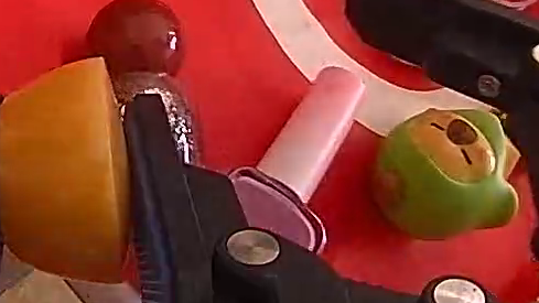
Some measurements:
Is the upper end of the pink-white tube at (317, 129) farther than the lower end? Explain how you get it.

Ends: upper (351, 69); lower (281, 188)
Axis, lower to upper (right, down, forward): x=0.47, y=-0.75, z=0.46
Result: yep

